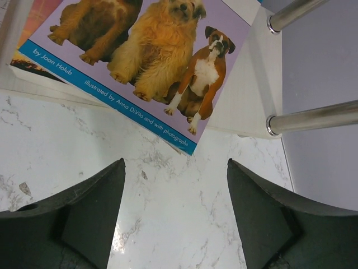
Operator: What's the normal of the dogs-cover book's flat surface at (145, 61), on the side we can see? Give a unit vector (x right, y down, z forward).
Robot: [0.38, -0.18, -0.91]
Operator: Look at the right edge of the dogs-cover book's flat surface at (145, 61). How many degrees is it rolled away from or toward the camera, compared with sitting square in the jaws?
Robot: 22° away
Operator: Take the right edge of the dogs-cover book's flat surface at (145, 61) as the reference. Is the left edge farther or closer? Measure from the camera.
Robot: closer
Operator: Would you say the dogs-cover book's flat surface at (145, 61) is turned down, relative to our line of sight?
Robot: no
